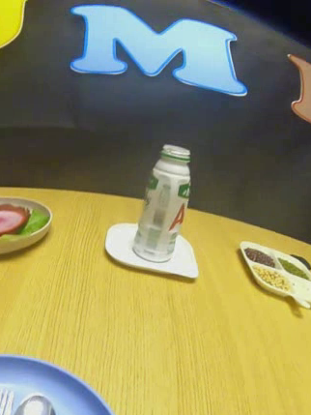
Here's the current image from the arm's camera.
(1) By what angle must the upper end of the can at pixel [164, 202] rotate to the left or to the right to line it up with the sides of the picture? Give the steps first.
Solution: Ends: upper [175, 145]; lower [149, 260]
Result: turn it to the left by 13 deg
